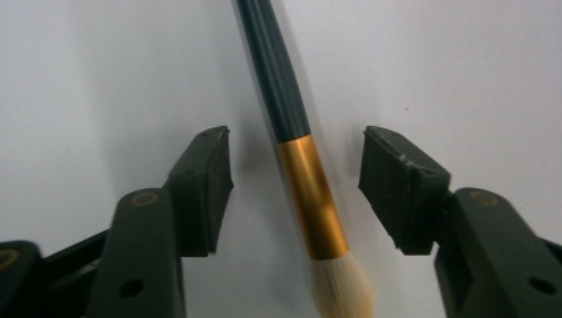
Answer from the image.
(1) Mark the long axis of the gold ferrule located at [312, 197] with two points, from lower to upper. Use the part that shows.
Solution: [330, 259] and [295, 139]
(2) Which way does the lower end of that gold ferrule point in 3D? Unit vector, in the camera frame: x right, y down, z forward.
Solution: [0.29, 0.95, 0.09]
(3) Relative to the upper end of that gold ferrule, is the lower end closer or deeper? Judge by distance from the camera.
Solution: deeper
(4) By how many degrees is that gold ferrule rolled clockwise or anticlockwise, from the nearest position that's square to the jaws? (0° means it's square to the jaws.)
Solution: 17° anticlockwise
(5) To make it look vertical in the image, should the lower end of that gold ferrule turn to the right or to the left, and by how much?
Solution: turn it 16° to the left
